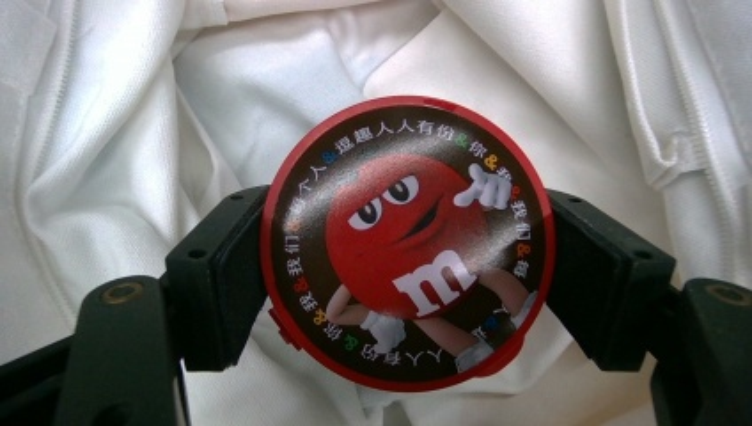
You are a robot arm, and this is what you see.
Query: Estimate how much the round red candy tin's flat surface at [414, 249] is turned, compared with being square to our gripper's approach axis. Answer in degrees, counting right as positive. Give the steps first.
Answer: Normal (right, down, forward): [0.03, -0.11, -0.99]
Fingers: [0.00, -0.32, 0.95]
Result: 2
